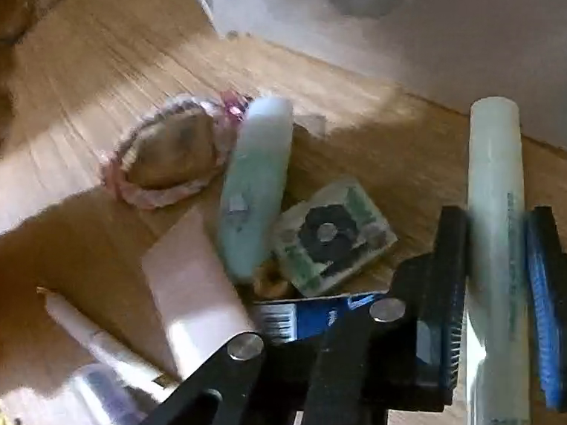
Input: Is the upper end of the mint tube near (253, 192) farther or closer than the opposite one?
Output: Farther
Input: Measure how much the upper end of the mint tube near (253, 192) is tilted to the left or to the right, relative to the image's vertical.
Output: 8 degrees right
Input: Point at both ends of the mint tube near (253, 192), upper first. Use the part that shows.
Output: (271, 94) and (243, 290)
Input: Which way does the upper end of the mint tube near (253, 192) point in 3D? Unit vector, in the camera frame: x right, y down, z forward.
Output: (0.10, -0.90, 0.42)
